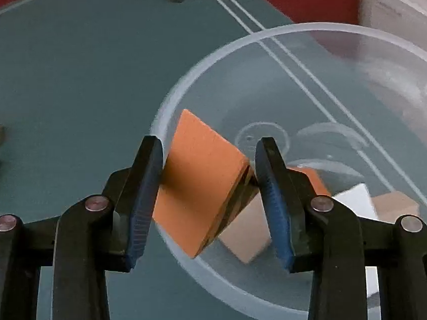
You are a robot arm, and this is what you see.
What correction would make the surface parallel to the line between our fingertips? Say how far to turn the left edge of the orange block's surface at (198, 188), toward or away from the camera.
turn it 35 degrees toward the camera
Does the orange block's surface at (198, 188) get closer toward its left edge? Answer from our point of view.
no
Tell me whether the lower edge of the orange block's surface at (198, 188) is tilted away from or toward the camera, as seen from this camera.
away
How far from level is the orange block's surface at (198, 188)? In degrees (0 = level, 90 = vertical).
49 degrees
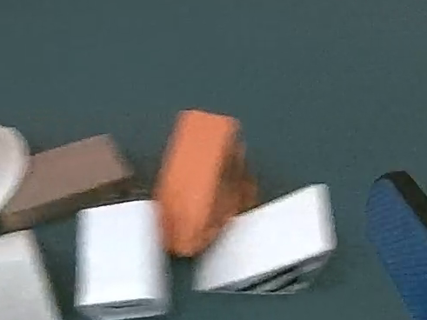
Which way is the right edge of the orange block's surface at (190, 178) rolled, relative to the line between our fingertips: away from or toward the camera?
toward
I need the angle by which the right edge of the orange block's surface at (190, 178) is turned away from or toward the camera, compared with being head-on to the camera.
44 degrees toward
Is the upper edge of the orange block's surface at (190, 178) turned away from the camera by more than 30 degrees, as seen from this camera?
no
